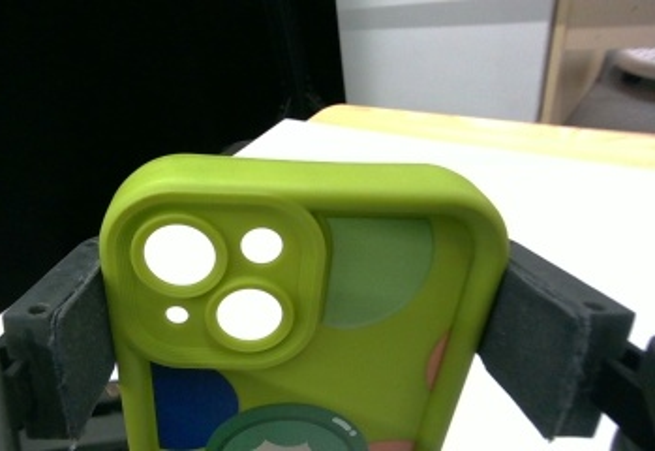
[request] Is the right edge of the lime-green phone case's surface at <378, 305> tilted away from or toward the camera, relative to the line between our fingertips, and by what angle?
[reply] away by 1°
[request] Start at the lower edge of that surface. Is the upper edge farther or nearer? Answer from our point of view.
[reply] nearer
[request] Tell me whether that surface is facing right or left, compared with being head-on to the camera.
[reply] right
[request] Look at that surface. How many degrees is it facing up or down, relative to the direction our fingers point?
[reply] down by 3°
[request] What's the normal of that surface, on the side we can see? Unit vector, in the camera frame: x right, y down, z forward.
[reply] [0.18, 0.35, -0.92]
